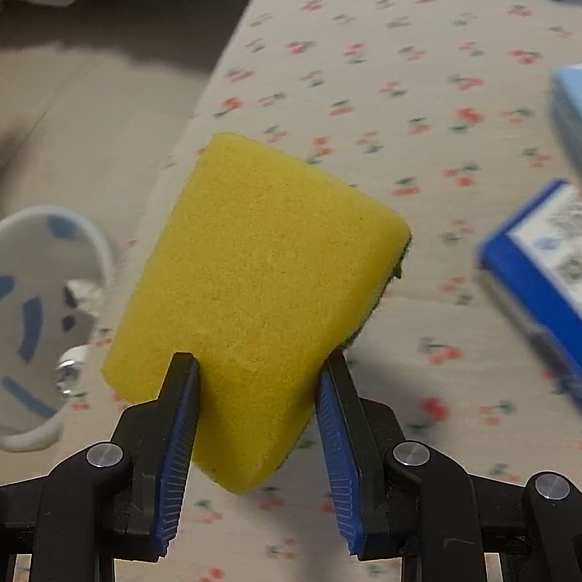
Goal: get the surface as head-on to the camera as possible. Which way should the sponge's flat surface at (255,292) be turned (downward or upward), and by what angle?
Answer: Turn it 1° down.
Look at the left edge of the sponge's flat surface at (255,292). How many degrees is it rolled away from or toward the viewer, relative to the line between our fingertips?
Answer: 20° away.
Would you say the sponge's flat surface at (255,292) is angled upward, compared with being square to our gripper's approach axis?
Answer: Yes.
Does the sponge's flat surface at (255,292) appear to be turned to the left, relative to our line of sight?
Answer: Yes.
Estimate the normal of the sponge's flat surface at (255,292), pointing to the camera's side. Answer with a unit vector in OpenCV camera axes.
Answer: (-0.26, -0.01, -0.96)
